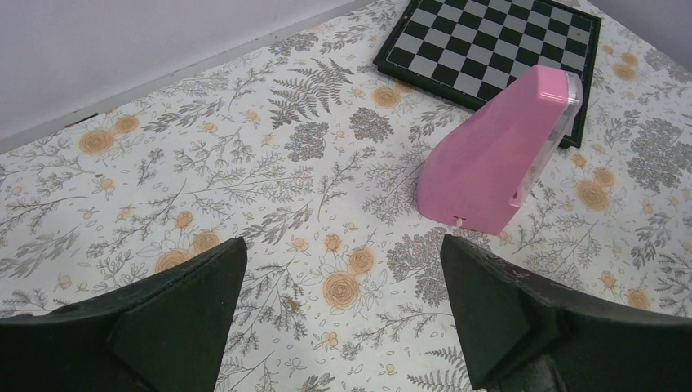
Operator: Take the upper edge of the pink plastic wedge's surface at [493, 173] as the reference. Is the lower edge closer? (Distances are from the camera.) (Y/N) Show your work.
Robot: Normal (right, down, forward): (-0.22, 0.79, -0.57)
Result: N
